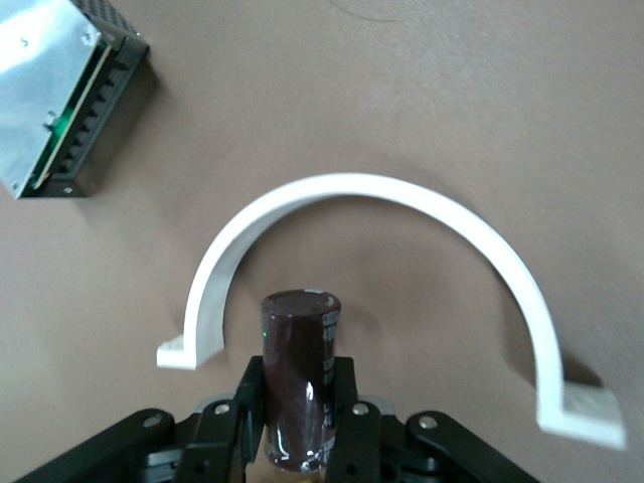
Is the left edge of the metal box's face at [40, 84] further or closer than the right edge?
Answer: further
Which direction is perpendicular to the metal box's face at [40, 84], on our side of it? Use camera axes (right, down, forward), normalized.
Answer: x=-0.35, y=0.14, z=-0.93
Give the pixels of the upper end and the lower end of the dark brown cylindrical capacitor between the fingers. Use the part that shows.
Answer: [298, 290] and [301, 471]
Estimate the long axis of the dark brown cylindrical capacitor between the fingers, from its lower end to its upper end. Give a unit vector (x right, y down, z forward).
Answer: x=-0.01, y=-0.99, z=-0.10
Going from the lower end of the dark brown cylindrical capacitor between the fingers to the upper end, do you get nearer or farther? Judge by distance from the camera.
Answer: nearer
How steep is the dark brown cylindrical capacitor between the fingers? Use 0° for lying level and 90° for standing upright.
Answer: 2°
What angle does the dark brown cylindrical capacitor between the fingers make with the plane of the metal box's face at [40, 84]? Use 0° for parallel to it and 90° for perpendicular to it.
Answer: 2°
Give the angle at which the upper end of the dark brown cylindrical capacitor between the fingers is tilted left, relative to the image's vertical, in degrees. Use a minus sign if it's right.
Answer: 1
